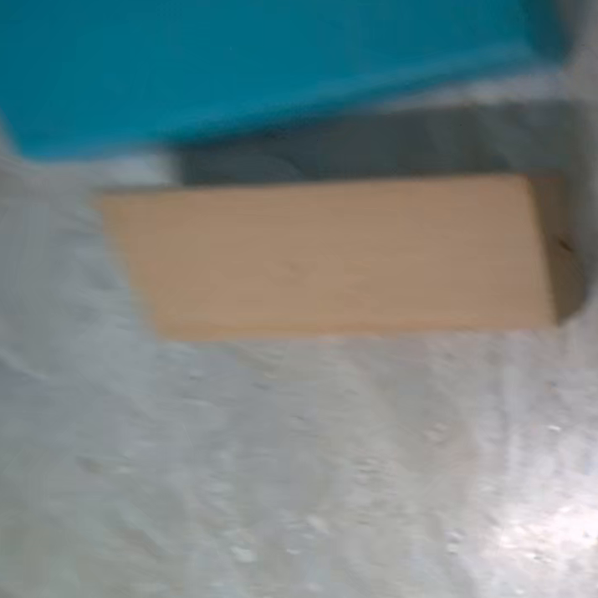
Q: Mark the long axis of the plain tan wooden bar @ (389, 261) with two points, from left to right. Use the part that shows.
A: (115, 268) and (579, 256)
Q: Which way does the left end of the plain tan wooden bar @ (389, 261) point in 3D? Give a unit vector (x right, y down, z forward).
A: [-0.73, 0.07, 0.67]
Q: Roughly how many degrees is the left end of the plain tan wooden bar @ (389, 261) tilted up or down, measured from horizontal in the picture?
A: 1 degree down
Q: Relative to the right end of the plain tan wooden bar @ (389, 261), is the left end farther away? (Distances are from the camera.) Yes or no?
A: Yes
